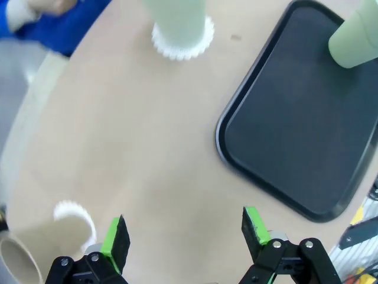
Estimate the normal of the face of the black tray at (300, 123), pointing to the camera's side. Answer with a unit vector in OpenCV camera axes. [-0.08, 0.01, -1.00]
